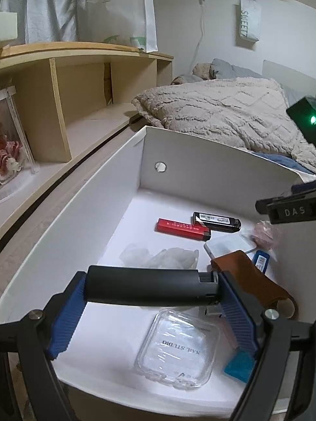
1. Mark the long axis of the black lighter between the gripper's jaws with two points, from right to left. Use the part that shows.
x=221, y=288 and x=84, y=283
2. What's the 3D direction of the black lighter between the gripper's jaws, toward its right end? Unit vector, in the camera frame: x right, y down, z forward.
x=1.00, y=0.03, z=0.00
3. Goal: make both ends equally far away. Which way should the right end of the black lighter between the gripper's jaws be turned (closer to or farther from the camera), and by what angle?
turn it 1° farther from the camera
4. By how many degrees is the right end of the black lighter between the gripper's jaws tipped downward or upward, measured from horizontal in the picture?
2° downward
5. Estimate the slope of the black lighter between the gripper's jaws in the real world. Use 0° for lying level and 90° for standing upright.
4°
